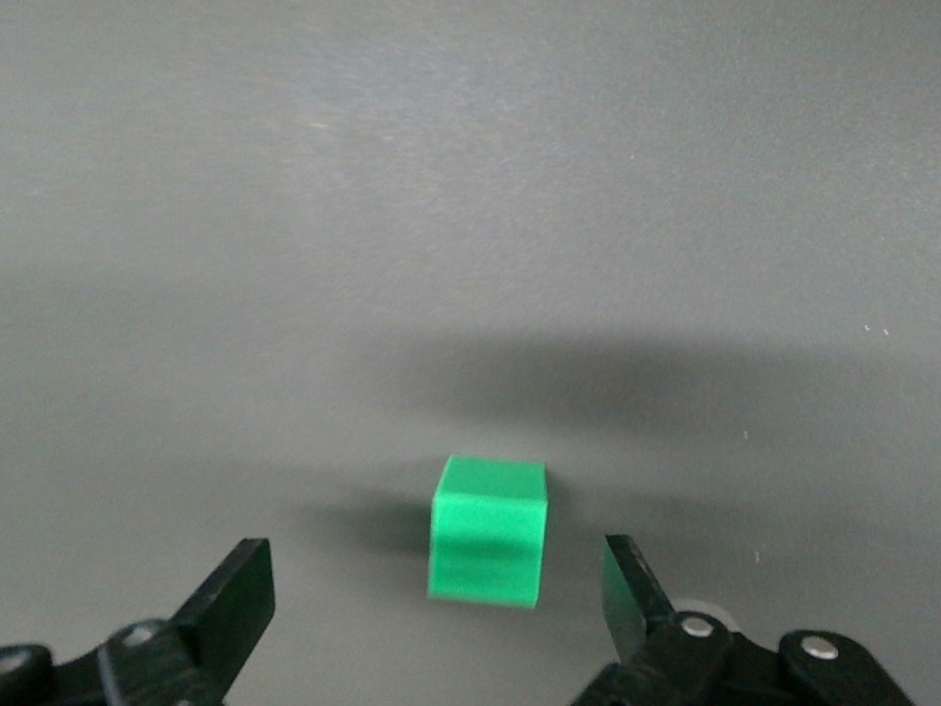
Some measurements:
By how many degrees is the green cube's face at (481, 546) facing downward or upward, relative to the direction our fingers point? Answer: 7 degrees down.
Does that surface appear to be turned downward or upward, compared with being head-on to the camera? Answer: Down.
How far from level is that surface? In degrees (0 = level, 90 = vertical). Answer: 4 degrees.
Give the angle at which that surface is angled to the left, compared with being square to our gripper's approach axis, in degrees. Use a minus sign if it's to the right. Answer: 9
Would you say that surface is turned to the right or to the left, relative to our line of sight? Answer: Left.
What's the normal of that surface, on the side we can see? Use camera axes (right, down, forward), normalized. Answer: [-0.16, 0.19, -0.97]
